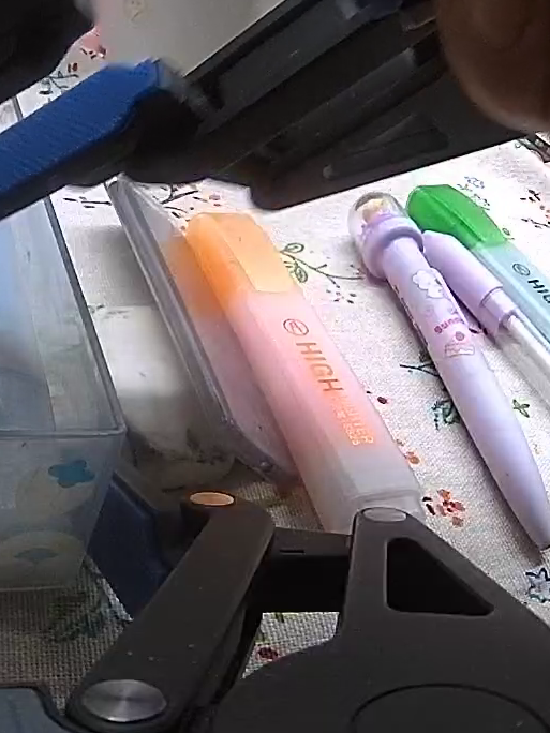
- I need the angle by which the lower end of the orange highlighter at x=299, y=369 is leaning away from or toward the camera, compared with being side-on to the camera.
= toward the camera by 43 degrees
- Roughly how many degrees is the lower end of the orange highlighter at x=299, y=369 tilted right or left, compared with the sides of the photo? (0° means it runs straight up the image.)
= right by 27 degrees
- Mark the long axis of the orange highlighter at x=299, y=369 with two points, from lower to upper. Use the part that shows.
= x=379, y=537 and x=208, y=206
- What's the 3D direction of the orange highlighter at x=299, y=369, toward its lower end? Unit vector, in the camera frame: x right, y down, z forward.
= x=0.35, y=0.66, z=-0.67
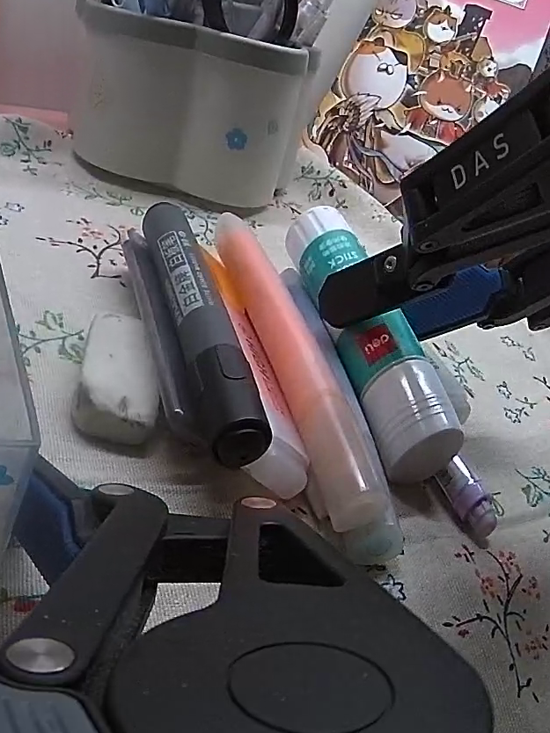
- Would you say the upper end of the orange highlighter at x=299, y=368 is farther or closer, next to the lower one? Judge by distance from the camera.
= farther
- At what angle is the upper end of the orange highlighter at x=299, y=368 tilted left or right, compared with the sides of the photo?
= left by 24 degrees
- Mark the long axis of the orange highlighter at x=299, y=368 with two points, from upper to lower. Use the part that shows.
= x=221, y=215 and x=361, y=527
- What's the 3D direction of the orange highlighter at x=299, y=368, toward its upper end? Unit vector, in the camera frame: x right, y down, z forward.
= x=-0.32, y=-0.68, z=0.66
